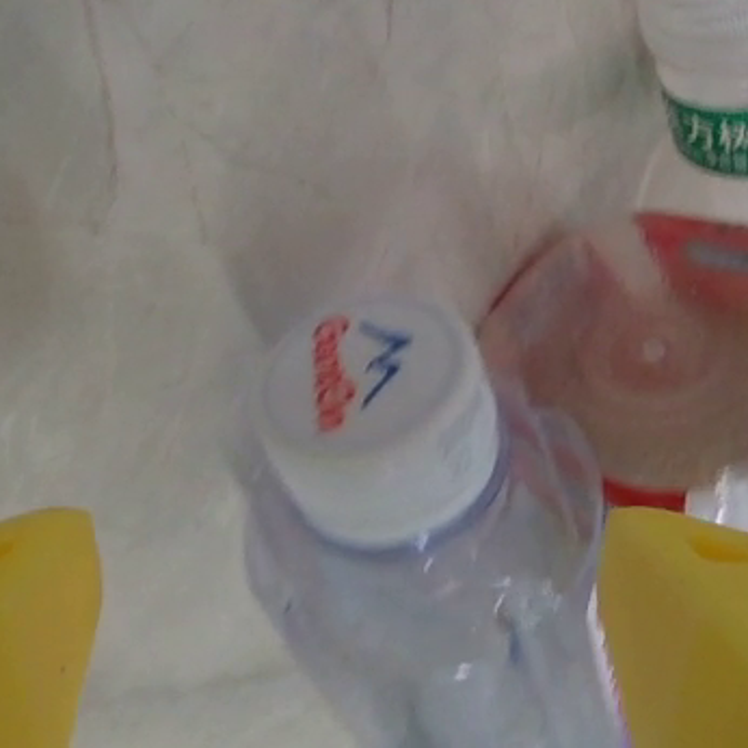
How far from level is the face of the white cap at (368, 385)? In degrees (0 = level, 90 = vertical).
88°

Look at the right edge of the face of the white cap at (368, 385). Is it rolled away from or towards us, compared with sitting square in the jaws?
towards

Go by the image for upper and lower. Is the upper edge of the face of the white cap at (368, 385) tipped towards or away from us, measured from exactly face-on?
away

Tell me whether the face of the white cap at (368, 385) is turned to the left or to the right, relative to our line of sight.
left

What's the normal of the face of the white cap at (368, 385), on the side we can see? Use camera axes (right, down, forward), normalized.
(-0.29, -0.62, -0.73)

